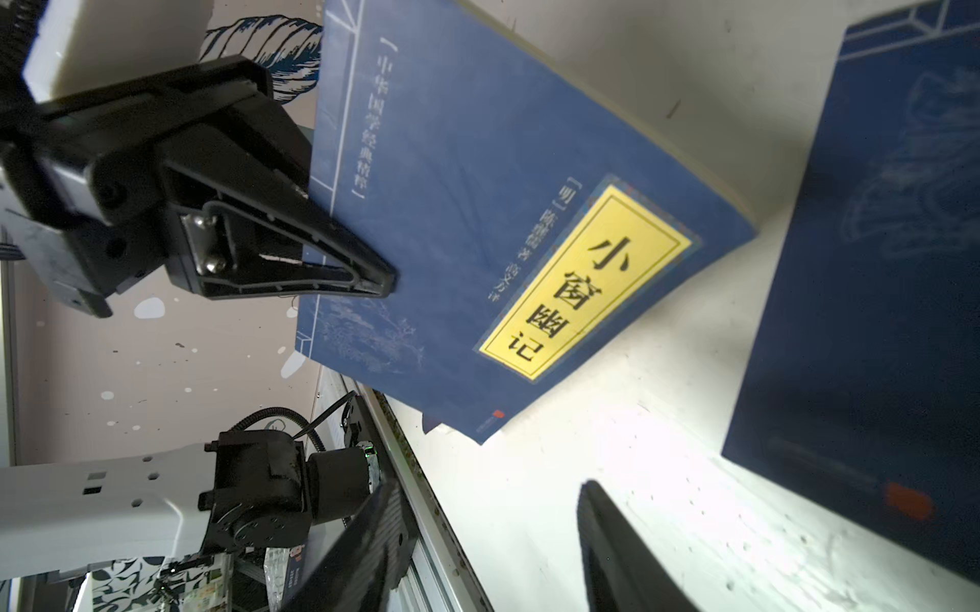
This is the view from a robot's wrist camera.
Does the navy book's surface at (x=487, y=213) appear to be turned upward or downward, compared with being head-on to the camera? Downward.
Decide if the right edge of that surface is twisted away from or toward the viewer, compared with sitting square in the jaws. Toward the viewer.
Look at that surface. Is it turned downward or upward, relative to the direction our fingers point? Downward.
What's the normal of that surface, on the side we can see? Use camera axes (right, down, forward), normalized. (-0.27, 0.66, -0.70)
